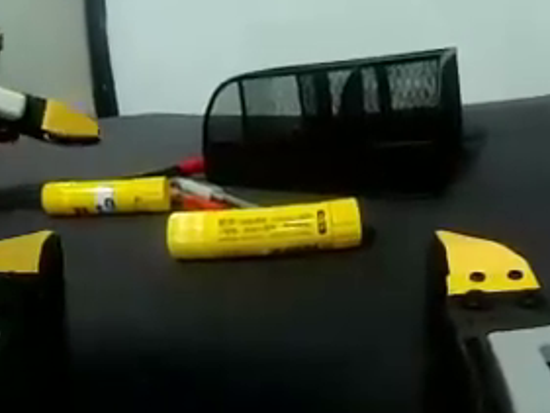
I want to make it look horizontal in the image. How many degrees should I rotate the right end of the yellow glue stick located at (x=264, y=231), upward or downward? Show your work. Ends: right (x=361, y=221); left (x=166, y=236)
Result: turn it 4° down
